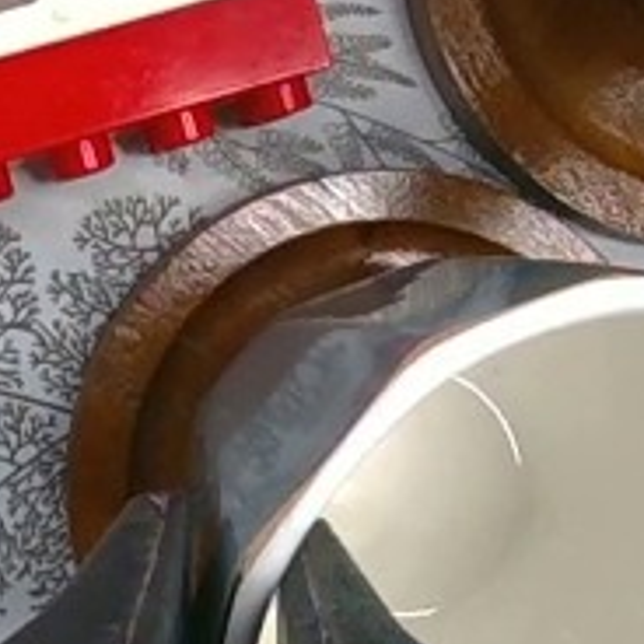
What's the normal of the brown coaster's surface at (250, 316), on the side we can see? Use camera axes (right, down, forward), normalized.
(0.18, 0.07, -0.98)

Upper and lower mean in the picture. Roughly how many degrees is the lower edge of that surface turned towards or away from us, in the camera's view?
4 degrees away

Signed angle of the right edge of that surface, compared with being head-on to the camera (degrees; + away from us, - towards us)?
7

